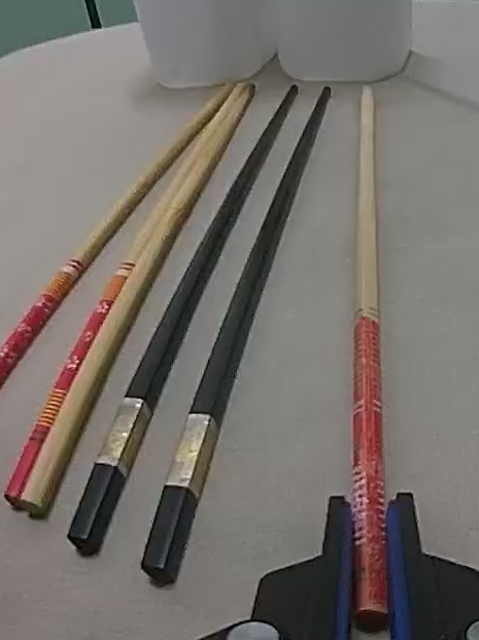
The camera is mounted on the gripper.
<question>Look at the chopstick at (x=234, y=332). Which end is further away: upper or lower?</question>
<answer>upper</answer>
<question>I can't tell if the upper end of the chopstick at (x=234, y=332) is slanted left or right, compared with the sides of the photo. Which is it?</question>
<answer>right</answer>
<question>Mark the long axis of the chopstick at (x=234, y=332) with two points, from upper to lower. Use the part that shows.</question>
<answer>(x=328, y=87) and (x=155, y=582)</answer>
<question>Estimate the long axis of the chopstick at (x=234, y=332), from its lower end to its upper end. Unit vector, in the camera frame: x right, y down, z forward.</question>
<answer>x=0.24, y=-0.67, z=0.70</answer>
